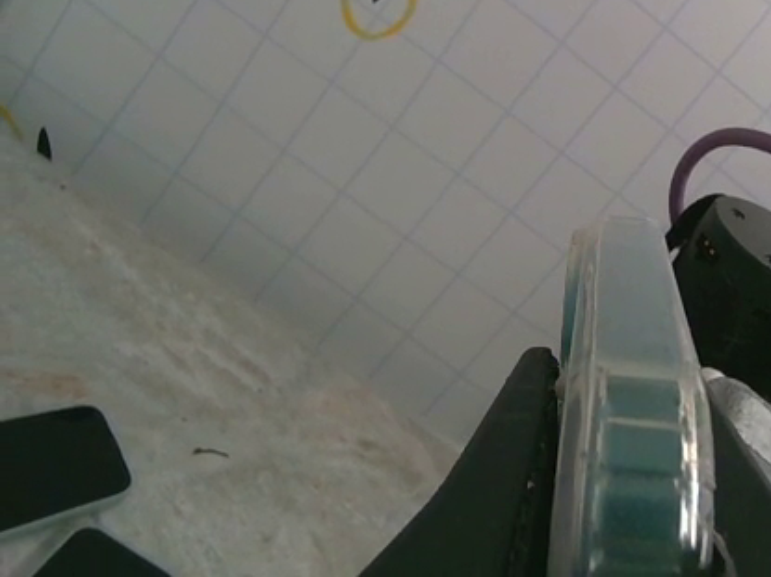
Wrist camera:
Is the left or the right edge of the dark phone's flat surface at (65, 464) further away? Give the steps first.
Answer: Normal (right, down, forward): x=0.52, y=-0.67, z=-0.53
Result: Right.
